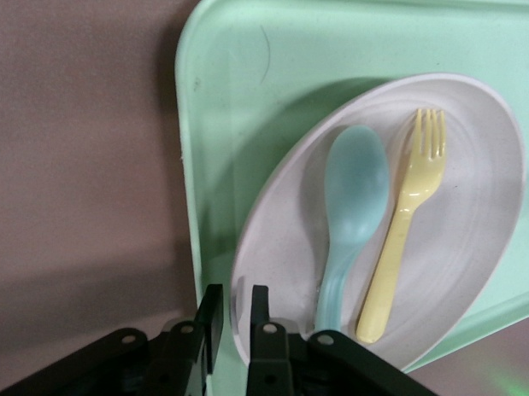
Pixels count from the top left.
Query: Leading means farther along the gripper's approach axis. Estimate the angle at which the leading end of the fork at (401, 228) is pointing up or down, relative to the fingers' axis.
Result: Down by 74°.
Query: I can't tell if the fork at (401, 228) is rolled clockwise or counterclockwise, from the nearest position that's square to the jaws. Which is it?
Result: Clockwise.
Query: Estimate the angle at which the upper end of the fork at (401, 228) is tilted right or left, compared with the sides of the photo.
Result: Right by 19°.
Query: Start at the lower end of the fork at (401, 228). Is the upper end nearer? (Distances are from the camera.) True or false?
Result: True.
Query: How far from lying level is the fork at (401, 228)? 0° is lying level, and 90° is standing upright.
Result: 2°.
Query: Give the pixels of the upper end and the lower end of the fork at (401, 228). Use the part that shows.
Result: (441, 111) and (362, 341)
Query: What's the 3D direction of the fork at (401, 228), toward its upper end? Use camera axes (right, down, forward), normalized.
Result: [0.16, -0.92, -0.36]
